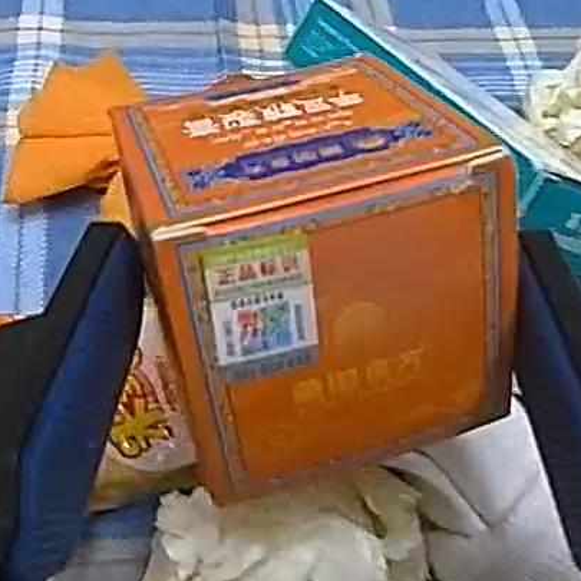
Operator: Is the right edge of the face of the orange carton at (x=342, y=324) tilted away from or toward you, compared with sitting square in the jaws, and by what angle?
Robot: Away from me by 15 deg
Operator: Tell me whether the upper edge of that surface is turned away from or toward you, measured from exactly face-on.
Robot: Toward me
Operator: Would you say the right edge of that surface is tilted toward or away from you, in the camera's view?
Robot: Away from me
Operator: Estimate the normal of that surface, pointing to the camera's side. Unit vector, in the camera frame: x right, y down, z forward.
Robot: (0.23, 0.47, -0.85)
